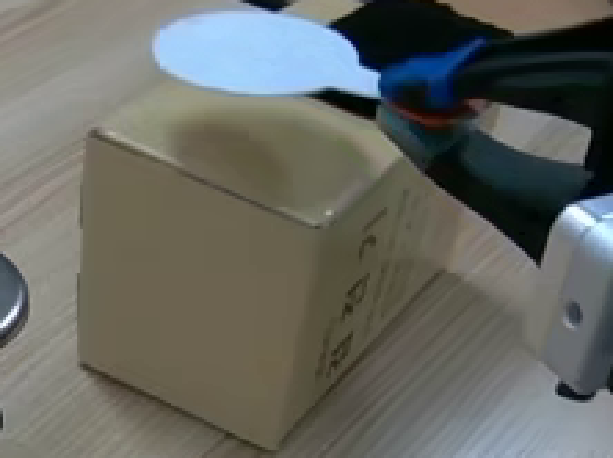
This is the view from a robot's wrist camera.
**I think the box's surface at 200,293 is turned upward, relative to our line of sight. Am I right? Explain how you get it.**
Normal (right, down, forward): x=-0.43, y=0.38, z=-0.82
Result: no

